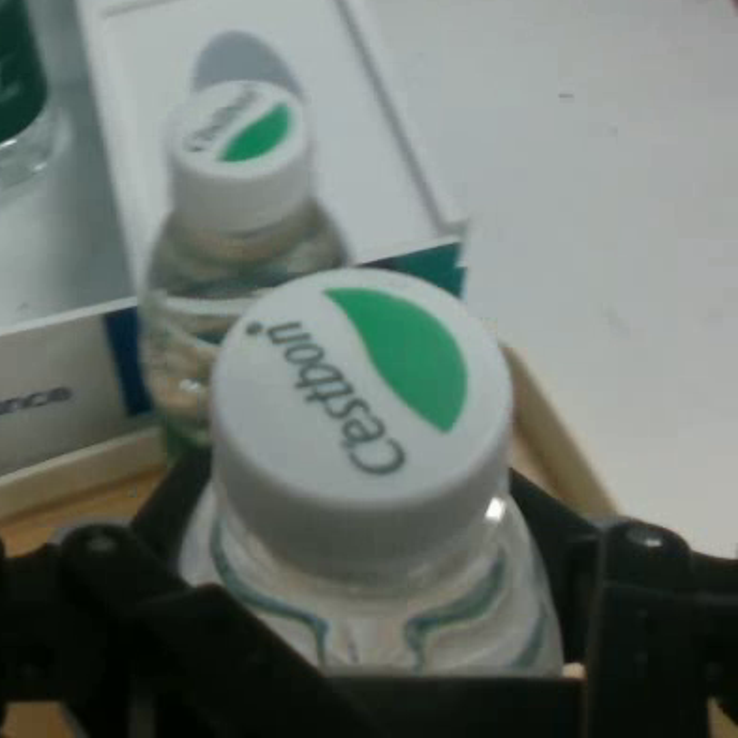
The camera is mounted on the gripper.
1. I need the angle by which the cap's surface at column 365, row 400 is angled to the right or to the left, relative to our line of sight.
0°
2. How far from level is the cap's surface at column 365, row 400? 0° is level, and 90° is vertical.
8°
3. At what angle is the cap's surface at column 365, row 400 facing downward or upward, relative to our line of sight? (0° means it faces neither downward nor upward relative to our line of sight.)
38° up
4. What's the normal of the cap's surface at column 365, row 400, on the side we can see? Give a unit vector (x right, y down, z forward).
x=0.00, y=-0.64, z=-0.77
